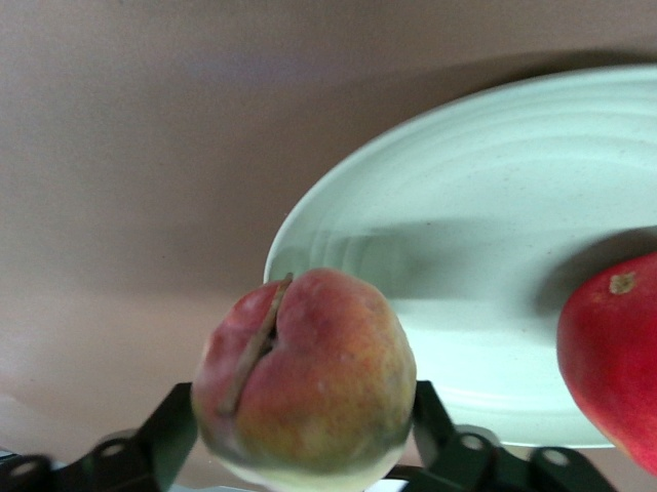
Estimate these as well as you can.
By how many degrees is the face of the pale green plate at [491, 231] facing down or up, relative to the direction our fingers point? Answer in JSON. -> {"direction": "down", "degrees": 39}
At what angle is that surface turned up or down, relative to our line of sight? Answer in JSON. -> {"direction": "down", "degrees": 42}
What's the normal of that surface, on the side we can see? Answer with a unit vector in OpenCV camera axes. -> x=-0.19, y=0.70, z=-0.69
